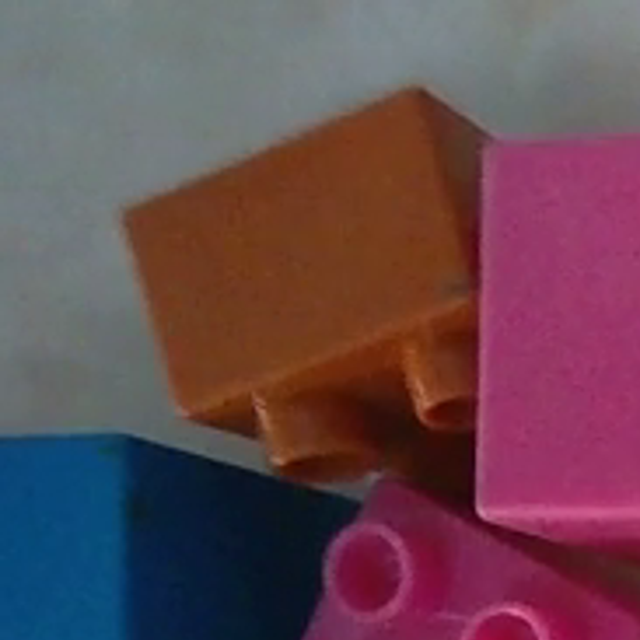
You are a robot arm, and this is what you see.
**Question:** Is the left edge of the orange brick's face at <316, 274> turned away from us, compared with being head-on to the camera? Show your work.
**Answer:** Normal (right, down, forward): (-0.64, -0.24, -0.73)
Result: Yes.

